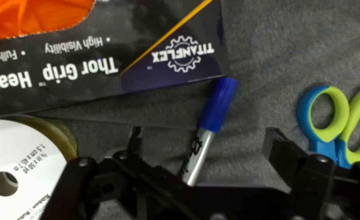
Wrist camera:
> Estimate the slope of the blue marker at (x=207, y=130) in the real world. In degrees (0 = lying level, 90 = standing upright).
4 degrees
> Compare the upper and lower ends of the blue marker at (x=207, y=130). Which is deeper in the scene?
Lower
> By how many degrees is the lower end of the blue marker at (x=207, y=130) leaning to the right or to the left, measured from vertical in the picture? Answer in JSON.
{"direction": "left", "degrees": 22}
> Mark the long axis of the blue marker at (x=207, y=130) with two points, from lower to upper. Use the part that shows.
(x=185, y=184) and (x=229, y=77)
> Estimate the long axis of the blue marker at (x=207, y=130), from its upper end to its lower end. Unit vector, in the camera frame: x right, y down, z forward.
(-0.34, 0.93, 0.15)
